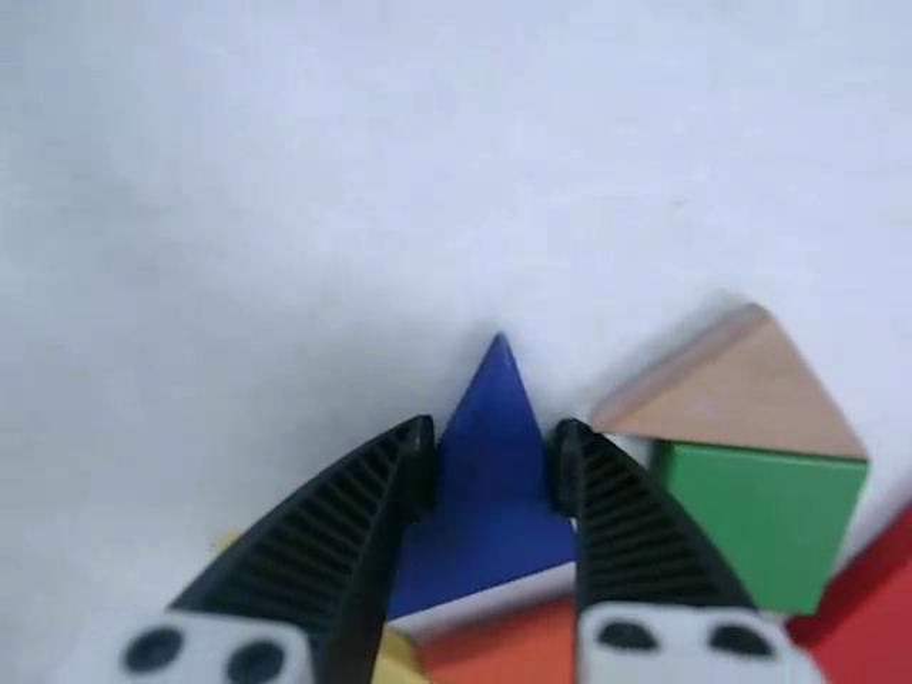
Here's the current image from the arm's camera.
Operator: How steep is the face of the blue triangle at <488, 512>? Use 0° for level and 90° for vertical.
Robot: 1°
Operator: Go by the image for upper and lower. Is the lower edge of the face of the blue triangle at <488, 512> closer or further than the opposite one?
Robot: further
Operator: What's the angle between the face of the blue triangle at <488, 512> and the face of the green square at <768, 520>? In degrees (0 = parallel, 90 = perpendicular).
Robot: 3°
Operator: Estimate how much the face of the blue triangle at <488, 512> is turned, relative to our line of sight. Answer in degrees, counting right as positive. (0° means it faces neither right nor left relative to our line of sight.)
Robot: 0
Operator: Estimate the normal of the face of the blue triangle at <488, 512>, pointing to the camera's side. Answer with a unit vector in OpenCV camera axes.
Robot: [-0.04, 0.41, -0.91]
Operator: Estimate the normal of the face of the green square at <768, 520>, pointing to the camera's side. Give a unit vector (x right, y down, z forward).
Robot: [-0.08, 0.37, -0.92]
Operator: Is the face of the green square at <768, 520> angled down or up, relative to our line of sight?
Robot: down
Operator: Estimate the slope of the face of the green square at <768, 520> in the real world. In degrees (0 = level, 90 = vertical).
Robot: 2°
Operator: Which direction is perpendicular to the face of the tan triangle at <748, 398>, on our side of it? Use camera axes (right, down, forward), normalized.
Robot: [-0.10, 0.39, -0.92]
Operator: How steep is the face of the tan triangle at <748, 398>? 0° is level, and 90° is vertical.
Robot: 3°
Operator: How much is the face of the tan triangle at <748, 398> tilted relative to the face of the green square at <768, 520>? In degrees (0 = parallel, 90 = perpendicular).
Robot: 1°
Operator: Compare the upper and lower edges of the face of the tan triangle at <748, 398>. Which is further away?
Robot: lower
